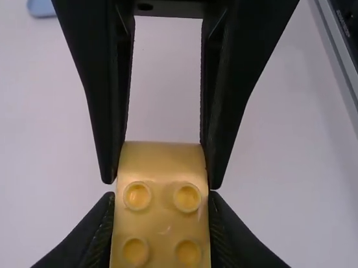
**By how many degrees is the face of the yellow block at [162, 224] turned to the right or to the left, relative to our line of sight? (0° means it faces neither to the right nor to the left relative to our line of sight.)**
0°

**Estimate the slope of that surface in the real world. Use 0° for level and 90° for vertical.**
7°

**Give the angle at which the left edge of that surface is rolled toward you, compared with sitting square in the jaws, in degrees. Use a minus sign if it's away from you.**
-1

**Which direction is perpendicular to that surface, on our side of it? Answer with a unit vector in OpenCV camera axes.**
[0.06, -0.29, -0.95]

